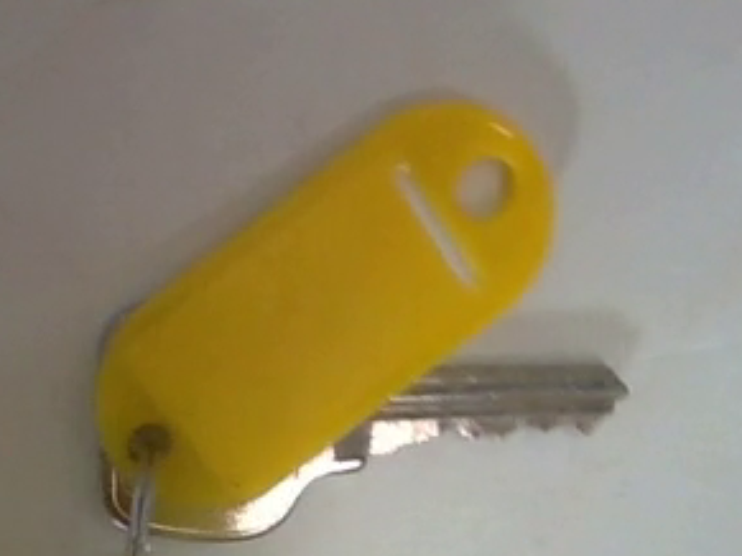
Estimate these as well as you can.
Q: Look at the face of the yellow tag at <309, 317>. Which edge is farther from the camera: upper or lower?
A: The lower edge.
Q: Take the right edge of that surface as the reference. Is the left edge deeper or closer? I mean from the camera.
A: Closer.
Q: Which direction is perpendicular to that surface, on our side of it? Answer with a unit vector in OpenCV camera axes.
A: (0.31, 0.18, -0.93)
